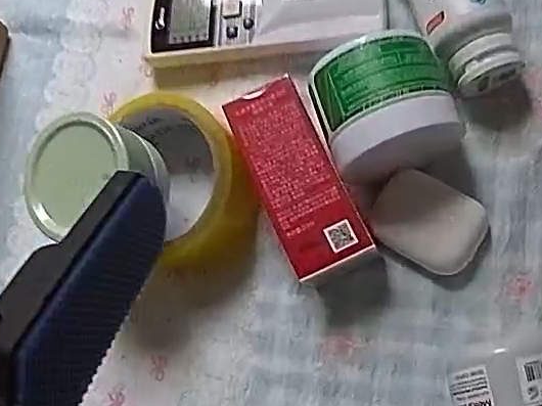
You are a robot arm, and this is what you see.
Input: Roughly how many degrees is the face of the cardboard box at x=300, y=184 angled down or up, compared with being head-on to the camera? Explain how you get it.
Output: Normal (right, down, forward): [-0.24, -0.19, -0.95]
Result: Up by 13°.
